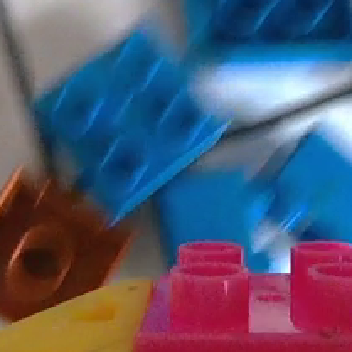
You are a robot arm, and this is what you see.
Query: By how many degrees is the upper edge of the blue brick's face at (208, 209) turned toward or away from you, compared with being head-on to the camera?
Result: Away by 1 deg.
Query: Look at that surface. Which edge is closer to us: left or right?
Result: Left.
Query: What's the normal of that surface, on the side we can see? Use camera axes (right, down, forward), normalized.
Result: (0.11, -0.06, -0.99)
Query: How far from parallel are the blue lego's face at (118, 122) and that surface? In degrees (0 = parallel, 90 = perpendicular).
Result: 7 deg.
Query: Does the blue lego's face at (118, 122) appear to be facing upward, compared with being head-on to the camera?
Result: Yes.
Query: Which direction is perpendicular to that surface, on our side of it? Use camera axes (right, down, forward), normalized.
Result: (-0.01, -0.08, -1.00)
